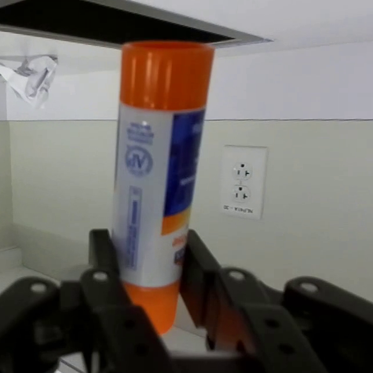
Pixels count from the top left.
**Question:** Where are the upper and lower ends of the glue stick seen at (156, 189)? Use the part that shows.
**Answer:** (168, 41) and (144, 331)

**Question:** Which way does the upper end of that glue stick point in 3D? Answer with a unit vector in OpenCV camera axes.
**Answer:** [0.09, -0.94, -0.33]

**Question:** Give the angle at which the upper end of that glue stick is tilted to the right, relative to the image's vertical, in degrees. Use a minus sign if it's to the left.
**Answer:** 5

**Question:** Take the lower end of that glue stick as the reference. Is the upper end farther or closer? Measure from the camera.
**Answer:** Closer

